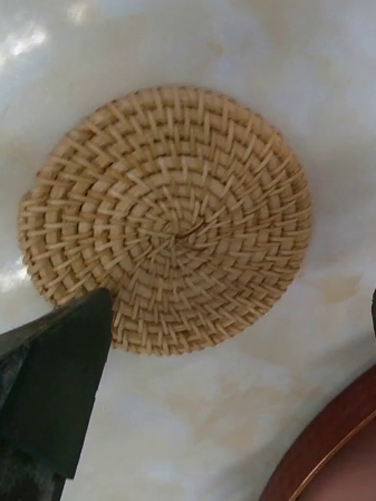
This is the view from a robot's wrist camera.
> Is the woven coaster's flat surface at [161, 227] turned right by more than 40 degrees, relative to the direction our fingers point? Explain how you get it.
Normal (right, down, forward): [0.13, 0.37, -0.92]
Fingers: [0.09, -0.79, 0.61]
Result: no
